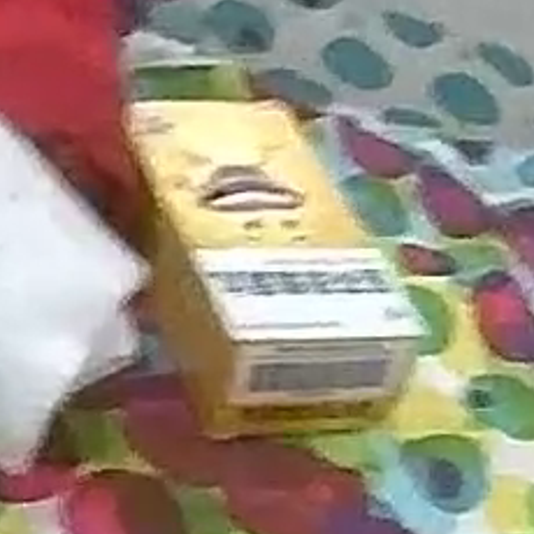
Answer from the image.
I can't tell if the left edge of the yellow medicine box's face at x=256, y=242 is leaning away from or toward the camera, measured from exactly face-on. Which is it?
toward the camera
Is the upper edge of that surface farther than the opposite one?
yes
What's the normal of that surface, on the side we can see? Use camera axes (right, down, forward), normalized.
x=0.28, y=-0.76, z=-0.59
